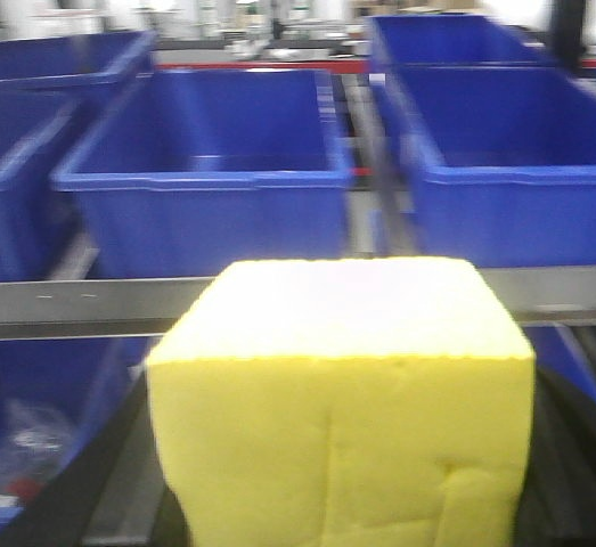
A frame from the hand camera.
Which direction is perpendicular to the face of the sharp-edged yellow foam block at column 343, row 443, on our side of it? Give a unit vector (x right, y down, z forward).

x=-0.03, y=0.38, z=-0.93

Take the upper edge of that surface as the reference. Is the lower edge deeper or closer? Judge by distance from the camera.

Deeper

